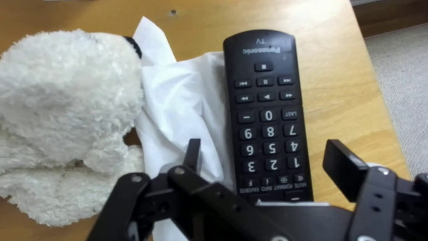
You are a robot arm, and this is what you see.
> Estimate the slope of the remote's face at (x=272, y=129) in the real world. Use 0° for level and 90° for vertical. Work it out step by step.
Normal (right, down, forward): (0.04, -0.10, -0.99)
Up: (0.06, -0.10, -0.99)
Result: 1°
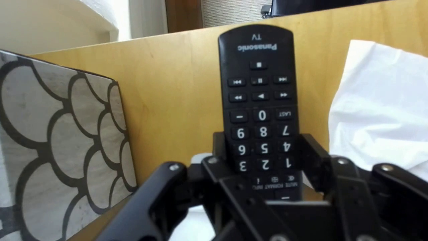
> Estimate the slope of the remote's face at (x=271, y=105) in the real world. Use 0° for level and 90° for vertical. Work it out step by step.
Normal (right, down, forward): (0.04, 0.01, -1.00)
Up: (-0.10, 0.02, -0.99)
Result: 8°
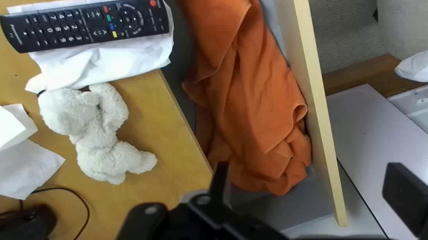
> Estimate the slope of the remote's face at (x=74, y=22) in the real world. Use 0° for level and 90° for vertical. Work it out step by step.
Normal (right, down, forward): (0.04, 0.46, -0.88)
Up: (0.04, 0.46, -0.89)
Result: 0°
